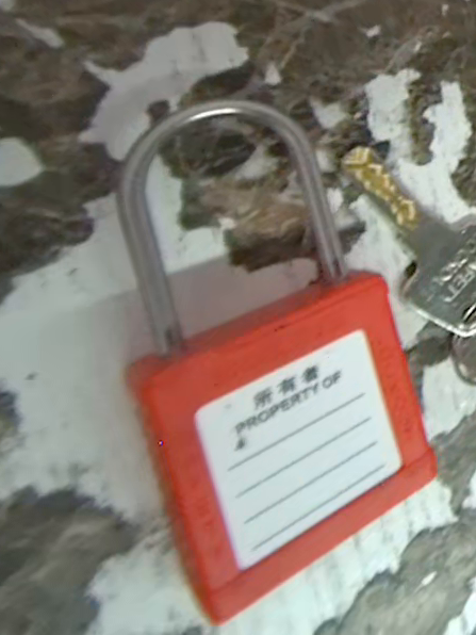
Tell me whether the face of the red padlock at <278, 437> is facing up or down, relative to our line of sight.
Down.
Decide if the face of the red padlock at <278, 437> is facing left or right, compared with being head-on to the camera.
Right.
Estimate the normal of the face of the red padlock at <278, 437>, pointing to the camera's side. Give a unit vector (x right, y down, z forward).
(0.19, 0.11, -0.98)
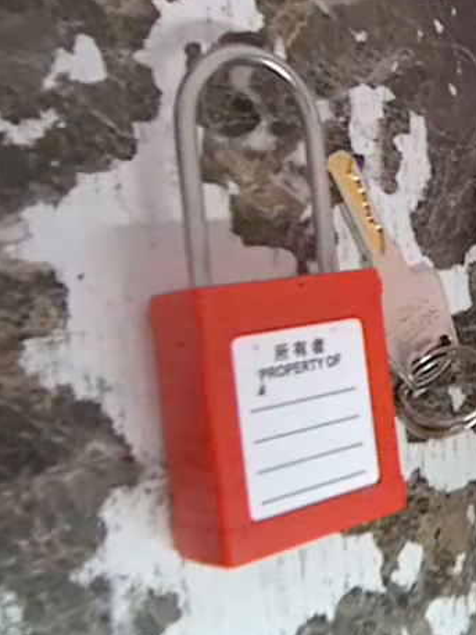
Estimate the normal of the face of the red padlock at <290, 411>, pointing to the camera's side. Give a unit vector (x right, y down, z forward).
(0.46, -0.05, -0.89)
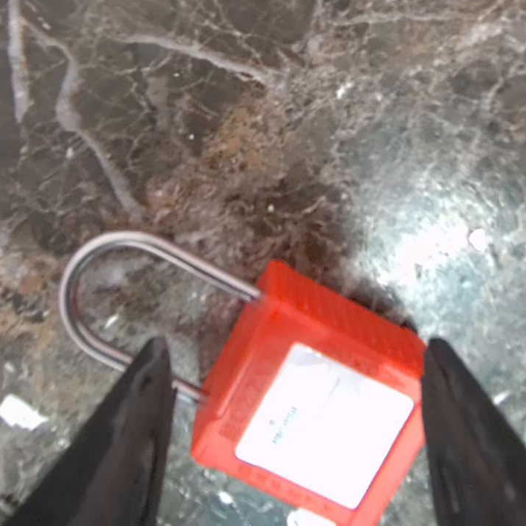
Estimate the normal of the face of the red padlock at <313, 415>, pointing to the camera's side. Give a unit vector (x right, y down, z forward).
(0.01, 0.42, -0.91)
